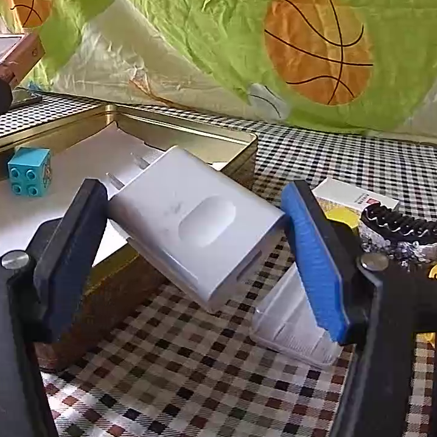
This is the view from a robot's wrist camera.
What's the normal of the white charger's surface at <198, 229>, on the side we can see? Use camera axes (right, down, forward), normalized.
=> [-0.04, -0.43, -0.90]
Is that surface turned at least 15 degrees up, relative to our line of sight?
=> yes
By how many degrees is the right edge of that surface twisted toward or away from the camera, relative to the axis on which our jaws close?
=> toward by 6 degrees
